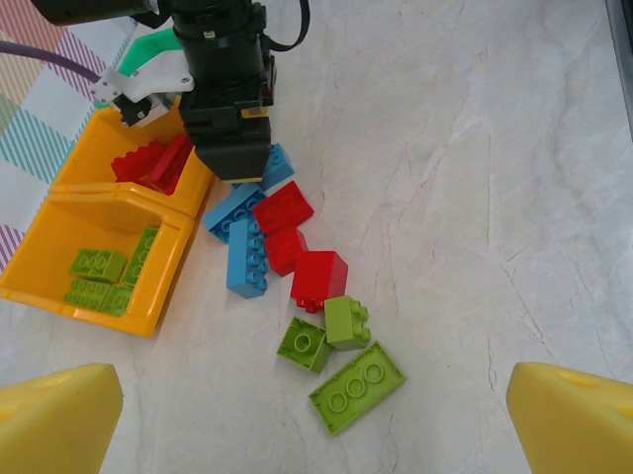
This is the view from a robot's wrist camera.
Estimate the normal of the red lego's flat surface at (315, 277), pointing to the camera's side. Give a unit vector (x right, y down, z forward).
x=-0.38, y=-0.43, z=-0.82
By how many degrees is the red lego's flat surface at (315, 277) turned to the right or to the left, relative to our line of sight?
24 degrees to the left.
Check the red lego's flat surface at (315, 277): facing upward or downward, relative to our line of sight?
Upward.
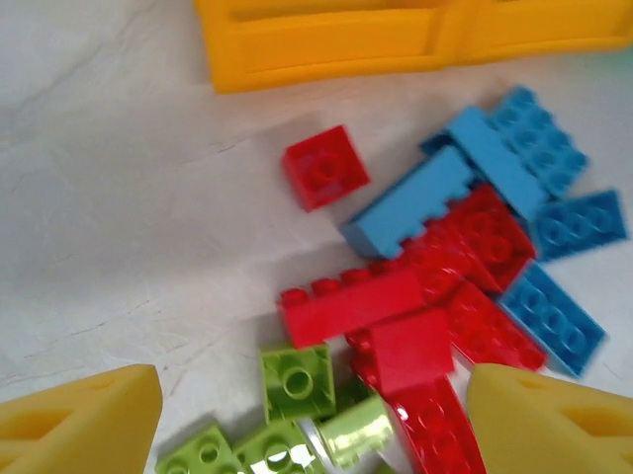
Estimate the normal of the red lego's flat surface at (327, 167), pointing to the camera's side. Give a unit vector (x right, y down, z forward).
x=0.19, y=0.03, z=-0.98
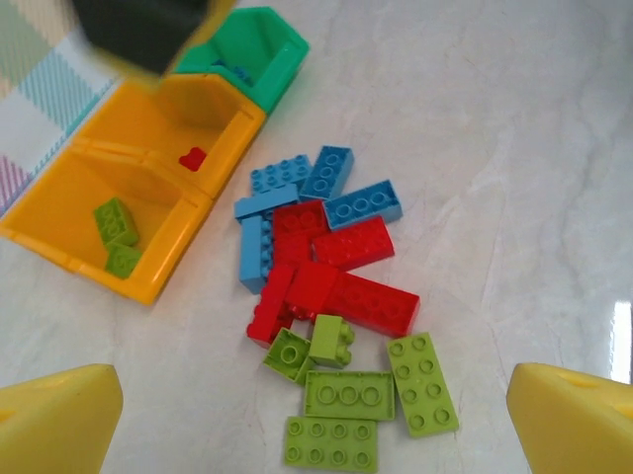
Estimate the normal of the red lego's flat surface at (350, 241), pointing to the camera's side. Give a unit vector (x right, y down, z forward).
x=-0.24, y=-0.49, z=-0.84
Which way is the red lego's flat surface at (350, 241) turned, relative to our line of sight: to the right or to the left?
To the left.
